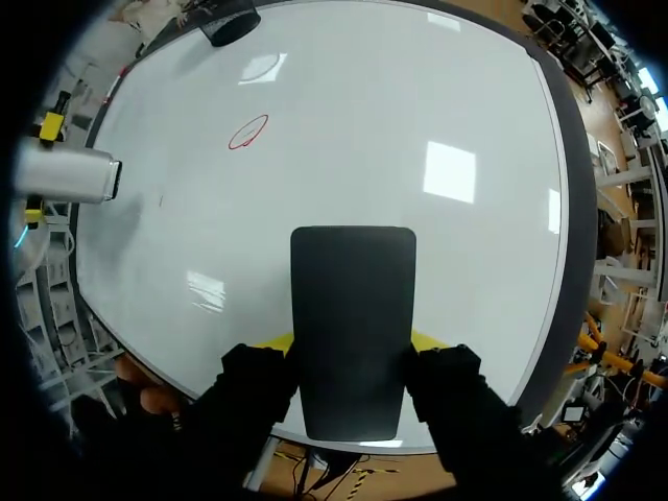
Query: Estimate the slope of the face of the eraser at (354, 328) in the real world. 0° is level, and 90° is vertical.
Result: 5°.
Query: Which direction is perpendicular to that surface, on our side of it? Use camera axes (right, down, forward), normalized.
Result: x=-0.04, y=-0.01, z=-1.00
